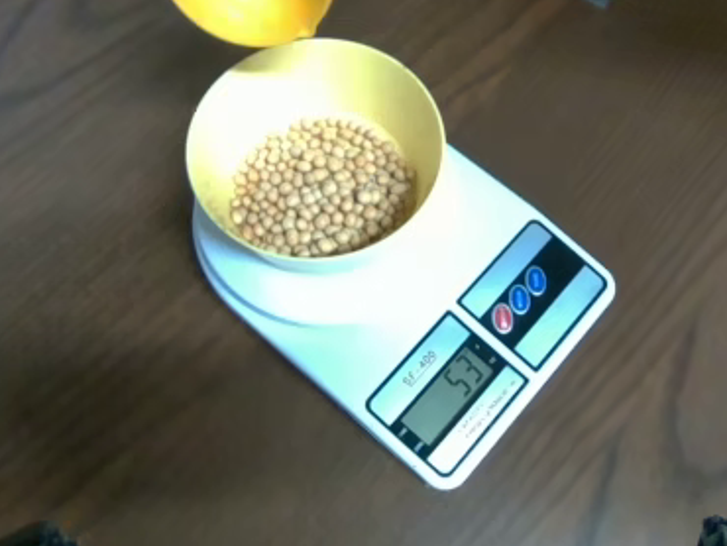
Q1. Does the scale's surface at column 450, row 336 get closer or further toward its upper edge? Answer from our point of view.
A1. further

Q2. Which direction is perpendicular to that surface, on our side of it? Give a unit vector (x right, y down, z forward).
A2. [0.05, -0.36, -0.93]

